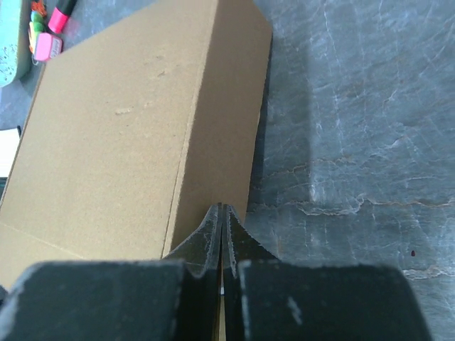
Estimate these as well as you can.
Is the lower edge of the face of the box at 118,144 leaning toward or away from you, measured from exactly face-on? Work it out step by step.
Normal (right, down, forward): x=-0.58, y=-0.23, z=-0.79
Result: toward me
